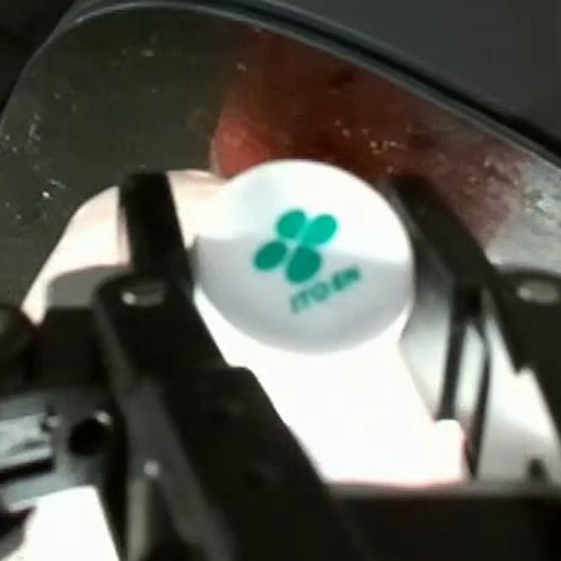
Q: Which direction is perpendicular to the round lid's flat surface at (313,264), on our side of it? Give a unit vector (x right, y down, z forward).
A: x=0.08, y=-0.53, z=-0.85
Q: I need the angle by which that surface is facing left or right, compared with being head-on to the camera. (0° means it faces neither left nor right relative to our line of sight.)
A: 7 deg right.
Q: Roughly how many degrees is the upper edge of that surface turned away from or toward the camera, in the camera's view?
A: 33 deg away.
